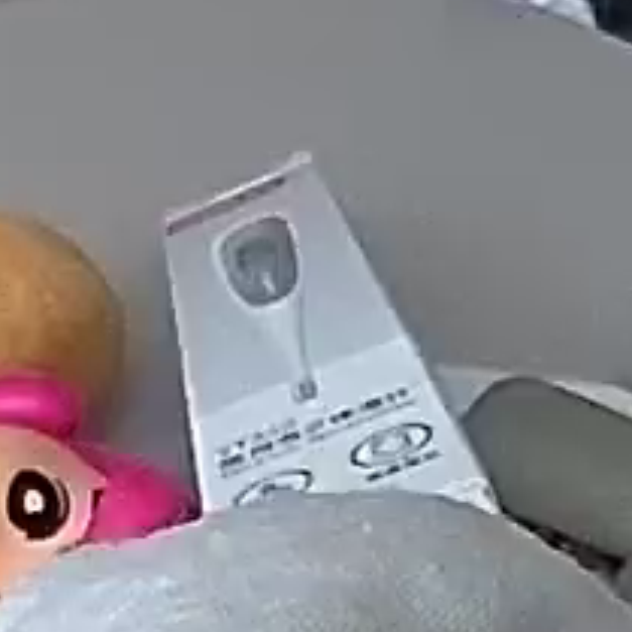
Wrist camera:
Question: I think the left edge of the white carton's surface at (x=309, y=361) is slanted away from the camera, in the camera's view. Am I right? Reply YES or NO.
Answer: YES

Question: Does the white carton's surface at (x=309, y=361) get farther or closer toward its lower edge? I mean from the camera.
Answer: Closer

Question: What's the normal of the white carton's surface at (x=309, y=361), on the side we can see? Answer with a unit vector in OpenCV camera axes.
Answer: (-0.36, -0.88, -0.31)

